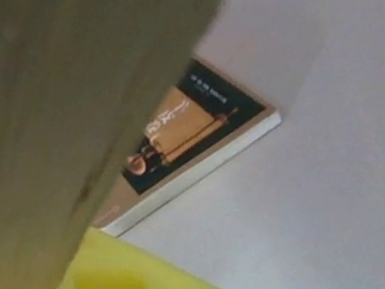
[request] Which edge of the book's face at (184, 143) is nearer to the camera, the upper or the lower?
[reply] Lower
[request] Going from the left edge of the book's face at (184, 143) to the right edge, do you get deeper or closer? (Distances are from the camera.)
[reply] Closer
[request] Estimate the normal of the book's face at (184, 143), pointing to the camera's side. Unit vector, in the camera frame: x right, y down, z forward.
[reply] [-0.30, -0.63, -0.72]
